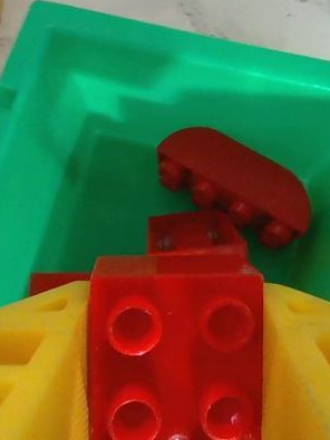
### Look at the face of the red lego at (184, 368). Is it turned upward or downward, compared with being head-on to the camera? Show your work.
Normal (right, down, forward): [0.00, 0.08, -1.00]
Result: Down.

